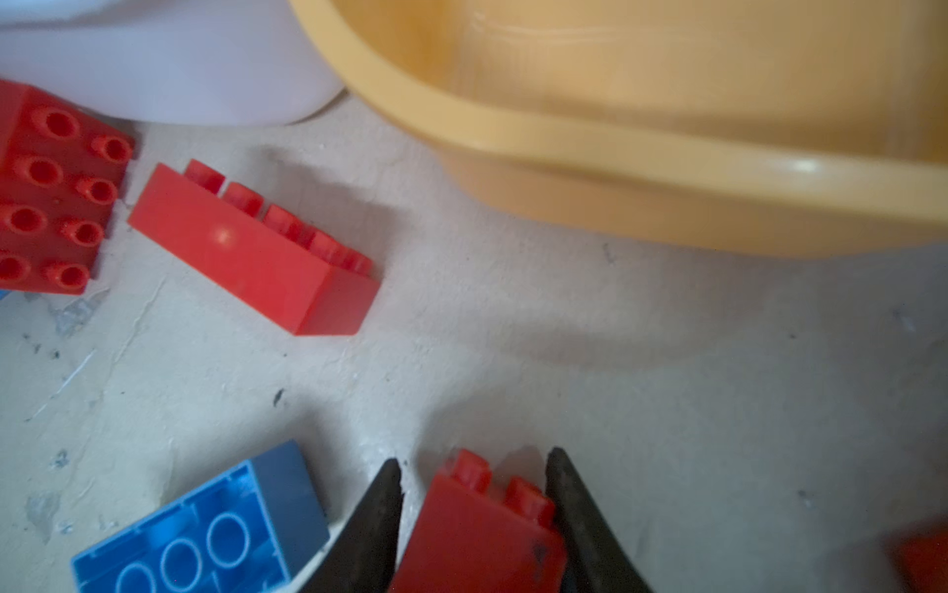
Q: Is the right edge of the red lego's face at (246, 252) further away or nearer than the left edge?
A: Nearer
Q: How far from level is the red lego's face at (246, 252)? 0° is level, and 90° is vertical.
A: 4°
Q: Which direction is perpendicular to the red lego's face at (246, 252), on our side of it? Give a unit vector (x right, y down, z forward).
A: (-0.10, -0.04, -0.99)
